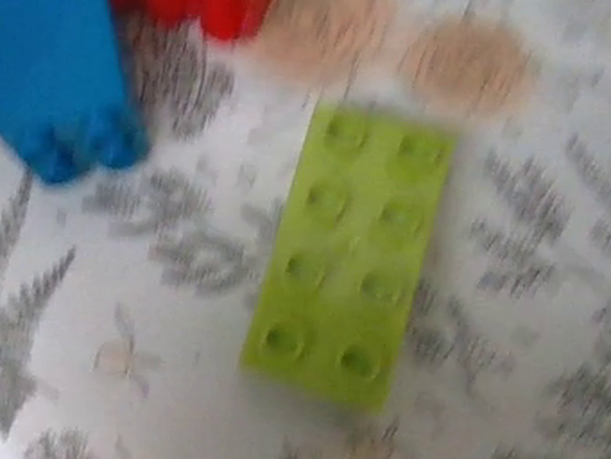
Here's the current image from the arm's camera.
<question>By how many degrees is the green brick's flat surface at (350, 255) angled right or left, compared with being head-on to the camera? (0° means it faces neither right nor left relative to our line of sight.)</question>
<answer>right by 7 deg</answer>
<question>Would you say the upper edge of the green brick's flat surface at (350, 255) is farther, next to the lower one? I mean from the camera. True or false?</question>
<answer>true</answer>
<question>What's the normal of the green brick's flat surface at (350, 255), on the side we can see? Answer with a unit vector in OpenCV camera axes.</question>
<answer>[0.05, -0.28, -0.96]</answer>
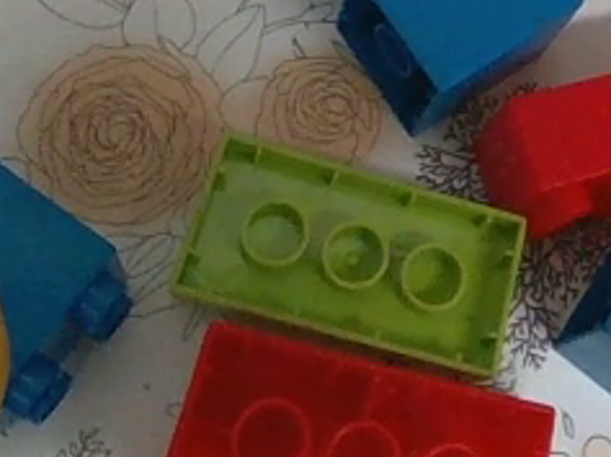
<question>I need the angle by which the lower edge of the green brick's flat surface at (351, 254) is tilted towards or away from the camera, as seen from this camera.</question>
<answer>towards by 12 deg</answer>
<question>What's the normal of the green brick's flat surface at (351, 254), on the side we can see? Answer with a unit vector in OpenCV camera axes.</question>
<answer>[0.10, -0.22, -0.97]</answer>
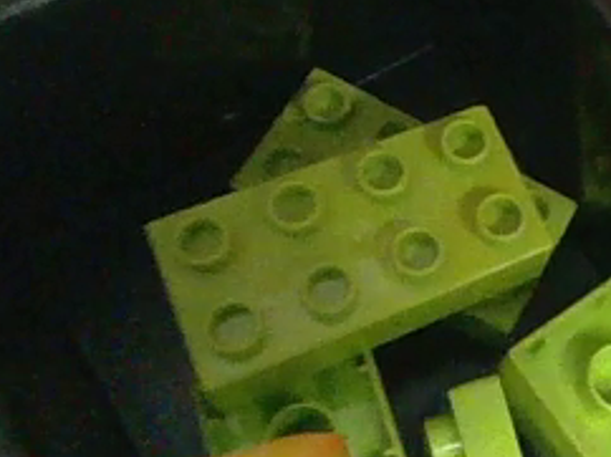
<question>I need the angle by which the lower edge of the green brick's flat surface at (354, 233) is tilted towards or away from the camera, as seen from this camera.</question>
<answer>towards by 16 deg</answer>
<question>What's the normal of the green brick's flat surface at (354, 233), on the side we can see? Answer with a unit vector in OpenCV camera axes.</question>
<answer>[-0.04, -0.28, -0.96]</answer>
